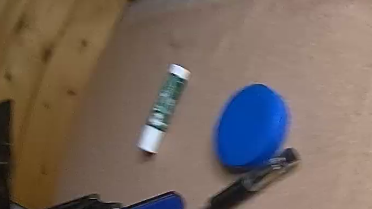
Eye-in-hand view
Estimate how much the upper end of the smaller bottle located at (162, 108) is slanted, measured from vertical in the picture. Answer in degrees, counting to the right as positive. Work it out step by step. Ends: upper (181, 66); lower (147, 152)
Result: 22
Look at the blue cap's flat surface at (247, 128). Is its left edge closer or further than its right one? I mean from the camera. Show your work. Normal (right, down, forward): [-0.76, -0.39, -0.53]
Result: Further
